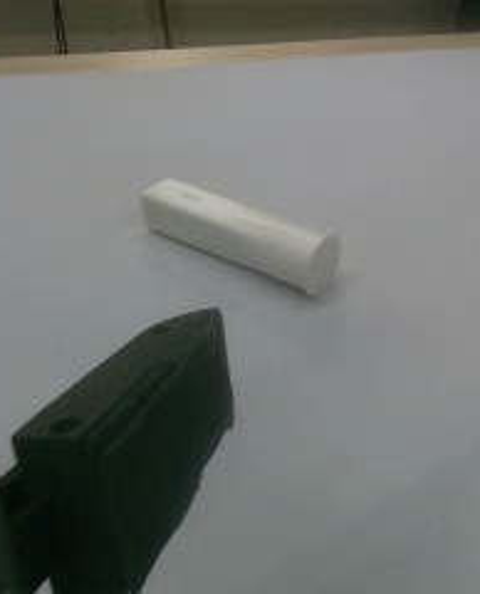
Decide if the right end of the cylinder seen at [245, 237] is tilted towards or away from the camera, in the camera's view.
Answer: towards
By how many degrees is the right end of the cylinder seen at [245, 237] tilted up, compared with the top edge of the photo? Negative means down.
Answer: -21
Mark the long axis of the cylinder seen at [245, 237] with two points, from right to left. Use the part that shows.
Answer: [338, 273] and [141, 196]
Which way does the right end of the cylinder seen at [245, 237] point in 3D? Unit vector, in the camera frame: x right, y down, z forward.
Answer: x=0.76, y=0.35, z=-0.55
